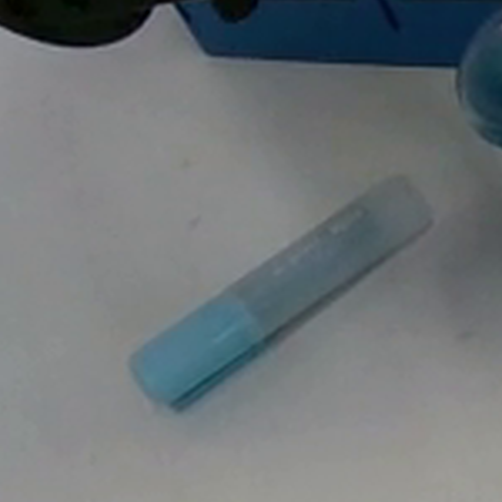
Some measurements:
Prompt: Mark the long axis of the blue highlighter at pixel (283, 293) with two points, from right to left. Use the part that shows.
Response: (422, 196) and (144, 390)

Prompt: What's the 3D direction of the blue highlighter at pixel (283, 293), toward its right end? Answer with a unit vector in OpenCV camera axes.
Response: [0.82, -0.57, 0.07]

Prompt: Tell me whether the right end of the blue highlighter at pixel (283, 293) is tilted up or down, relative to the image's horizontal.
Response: Up.

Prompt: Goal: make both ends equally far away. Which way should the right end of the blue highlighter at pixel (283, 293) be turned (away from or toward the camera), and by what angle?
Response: Turn it toward the camera by 4 deg.

